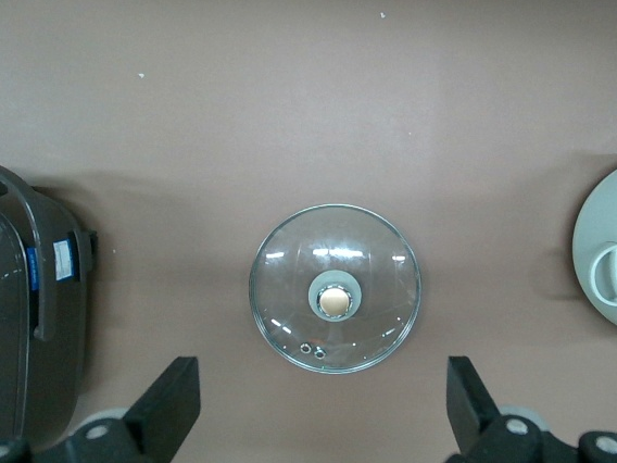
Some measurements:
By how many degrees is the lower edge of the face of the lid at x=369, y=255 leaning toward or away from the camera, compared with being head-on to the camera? away from the camera by 10 deg
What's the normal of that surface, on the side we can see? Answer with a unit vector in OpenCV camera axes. (-0.08, 0.11, -0.99)
